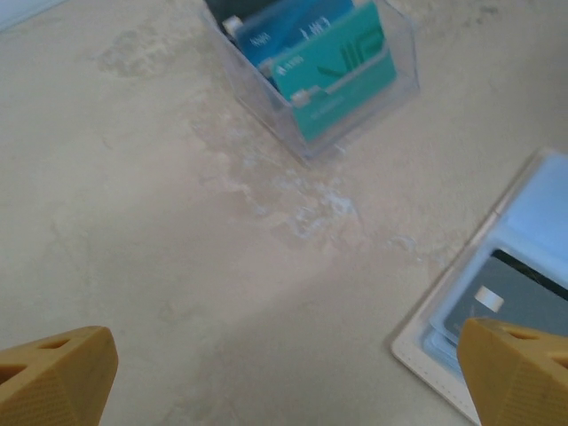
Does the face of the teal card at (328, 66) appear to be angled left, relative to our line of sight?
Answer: no
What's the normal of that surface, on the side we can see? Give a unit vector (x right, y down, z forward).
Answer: (0.41, 0.27, -0.87)
